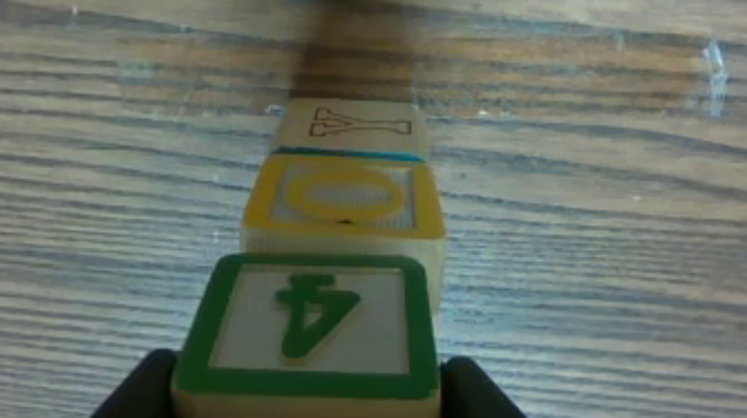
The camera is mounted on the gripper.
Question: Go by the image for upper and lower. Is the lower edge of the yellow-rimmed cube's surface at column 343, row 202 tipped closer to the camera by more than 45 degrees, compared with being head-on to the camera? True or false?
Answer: True

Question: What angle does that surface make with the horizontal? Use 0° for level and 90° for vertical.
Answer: 88 degrees

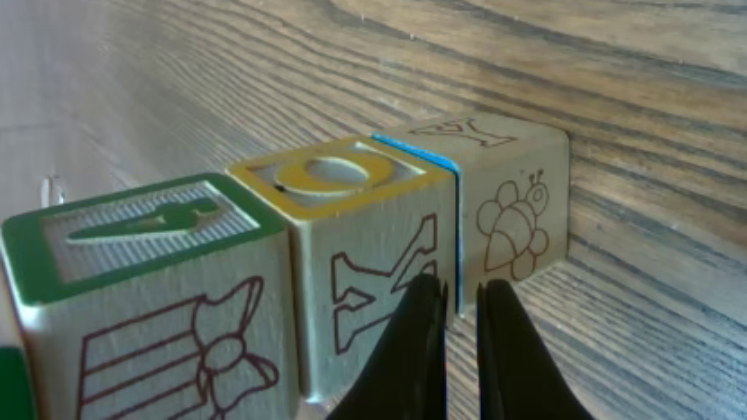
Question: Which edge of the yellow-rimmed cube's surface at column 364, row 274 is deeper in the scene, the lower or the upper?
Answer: Lower

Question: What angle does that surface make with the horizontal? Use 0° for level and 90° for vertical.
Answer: 89 degrees

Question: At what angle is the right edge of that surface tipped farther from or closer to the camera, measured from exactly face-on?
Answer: 37 degrees farther

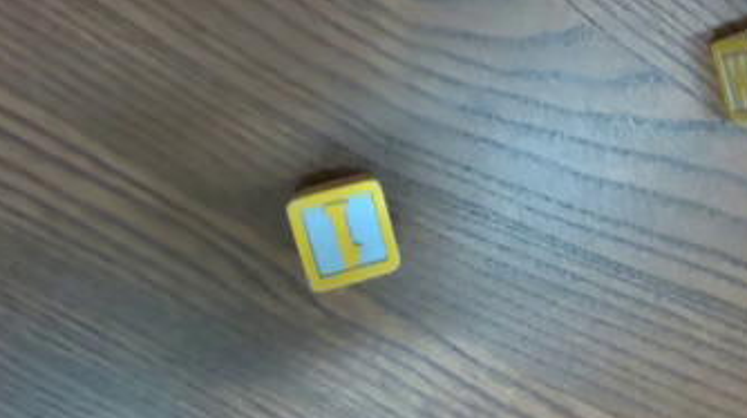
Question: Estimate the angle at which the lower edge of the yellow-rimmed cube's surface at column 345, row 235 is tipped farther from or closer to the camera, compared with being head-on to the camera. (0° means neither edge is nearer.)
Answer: 11 degrees farther

